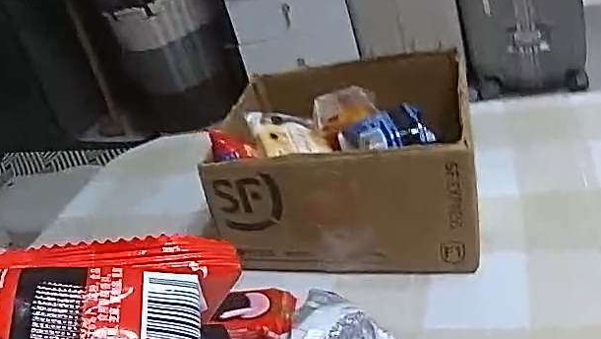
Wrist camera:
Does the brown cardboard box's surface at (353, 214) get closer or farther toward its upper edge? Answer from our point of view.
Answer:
closer
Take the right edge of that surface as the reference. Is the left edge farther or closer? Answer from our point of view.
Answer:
farther
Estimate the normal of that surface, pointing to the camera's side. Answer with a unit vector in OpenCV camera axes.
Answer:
x=-0.26, y=0.53, z=-0.81
